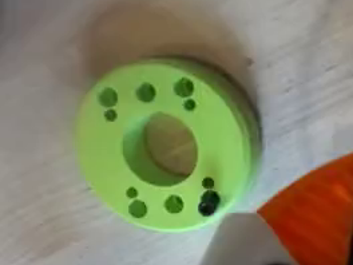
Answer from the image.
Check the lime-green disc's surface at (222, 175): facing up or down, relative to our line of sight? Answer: down
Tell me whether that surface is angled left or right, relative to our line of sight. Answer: left
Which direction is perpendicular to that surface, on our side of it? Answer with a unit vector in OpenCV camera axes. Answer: [-0.49, 0.11, -0.87]
